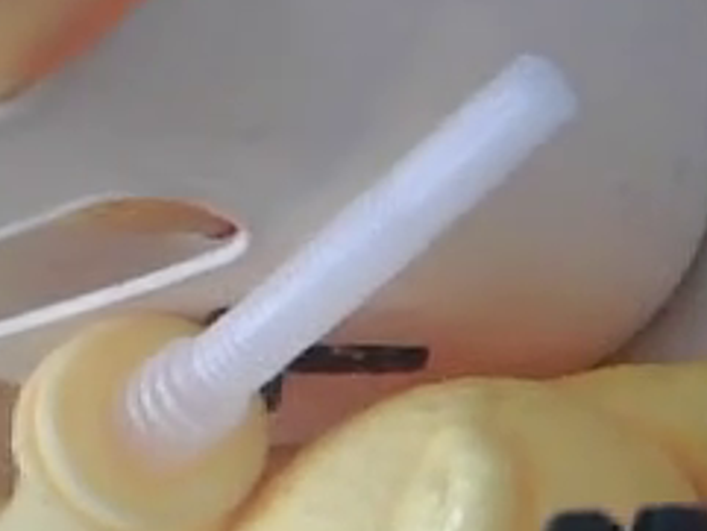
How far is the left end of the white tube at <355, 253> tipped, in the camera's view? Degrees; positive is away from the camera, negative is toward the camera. 34
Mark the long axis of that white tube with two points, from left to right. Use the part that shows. <134, 445> and <561, 74>
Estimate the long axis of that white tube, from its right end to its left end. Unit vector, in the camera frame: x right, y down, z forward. [-0.63, 0.56, 0.54]
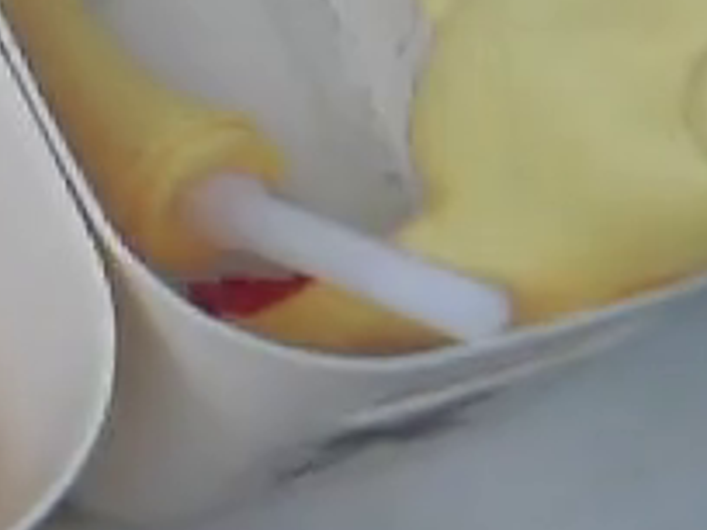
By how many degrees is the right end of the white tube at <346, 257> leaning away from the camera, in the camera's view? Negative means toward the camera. -55
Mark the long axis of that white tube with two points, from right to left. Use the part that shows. <506, 326> and <194, 192>
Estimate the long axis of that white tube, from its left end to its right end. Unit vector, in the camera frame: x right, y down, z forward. [0.53, 0.26, -0.81]
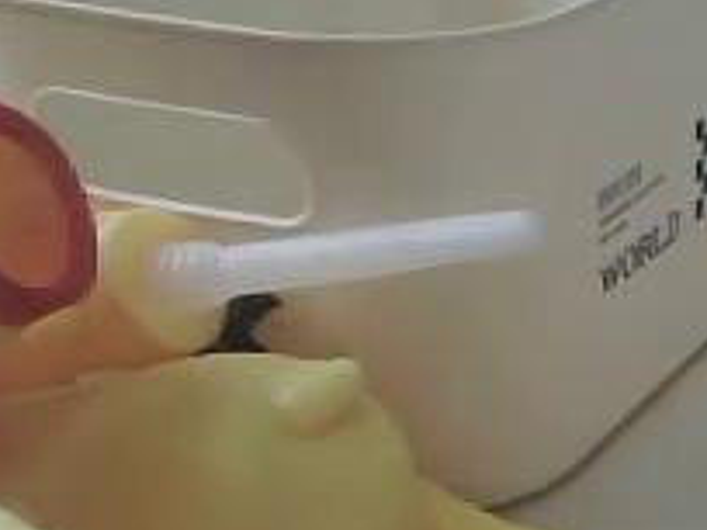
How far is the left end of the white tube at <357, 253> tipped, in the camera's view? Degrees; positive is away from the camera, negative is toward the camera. 23
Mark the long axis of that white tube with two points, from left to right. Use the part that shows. <157, 279> and <542, 230>
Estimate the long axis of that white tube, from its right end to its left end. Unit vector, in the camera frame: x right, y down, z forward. [-0.91, 0.16, 0.38]
